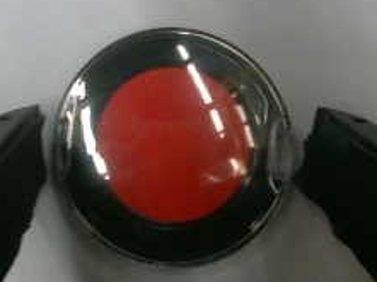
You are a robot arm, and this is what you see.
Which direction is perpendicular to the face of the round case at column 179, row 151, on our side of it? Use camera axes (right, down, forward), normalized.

[0.09, -0.05, -0.99]

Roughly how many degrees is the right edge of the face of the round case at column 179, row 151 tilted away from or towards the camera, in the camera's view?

4° away from the camera

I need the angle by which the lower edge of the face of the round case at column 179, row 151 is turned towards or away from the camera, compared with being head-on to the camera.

1° towards the camera

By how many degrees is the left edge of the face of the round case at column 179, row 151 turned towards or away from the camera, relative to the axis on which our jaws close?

3° away from the camera

